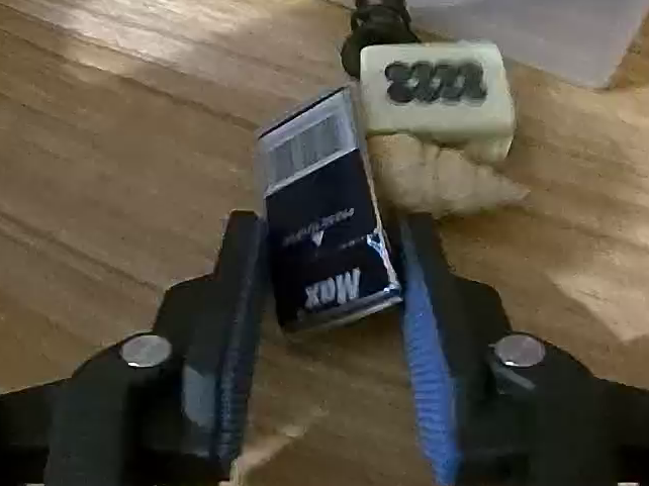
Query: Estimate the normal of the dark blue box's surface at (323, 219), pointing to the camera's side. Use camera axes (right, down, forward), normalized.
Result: x=-0.54, y=-0.27, z=-0.80
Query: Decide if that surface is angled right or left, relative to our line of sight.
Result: left
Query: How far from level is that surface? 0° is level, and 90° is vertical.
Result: 31°
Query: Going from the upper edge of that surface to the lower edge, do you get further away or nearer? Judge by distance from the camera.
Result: nearer
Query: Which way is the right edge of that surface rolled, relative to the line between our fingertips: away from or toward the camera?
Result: toward the camera
